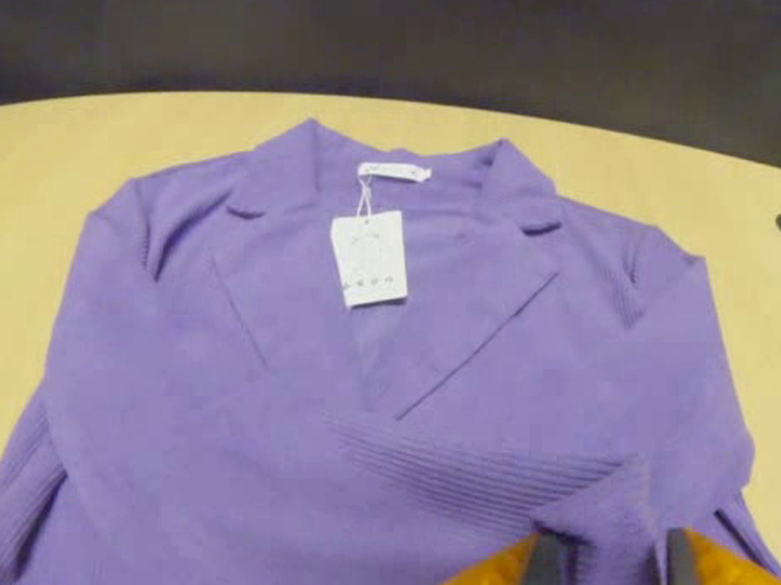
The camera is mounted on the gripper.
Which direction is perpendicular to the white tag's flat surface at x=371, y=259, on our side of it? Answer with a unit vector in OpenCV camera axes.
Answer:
(-0.01, -0.64, -0.77)
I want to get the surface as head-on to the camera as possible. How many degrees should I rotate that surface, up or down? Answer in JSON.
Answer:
{"turn": "down", "degrees": 43}
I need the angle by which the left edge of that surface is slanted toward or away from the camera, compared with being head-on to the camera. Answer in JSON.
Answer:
{"direction": "away", "degrees": 2}
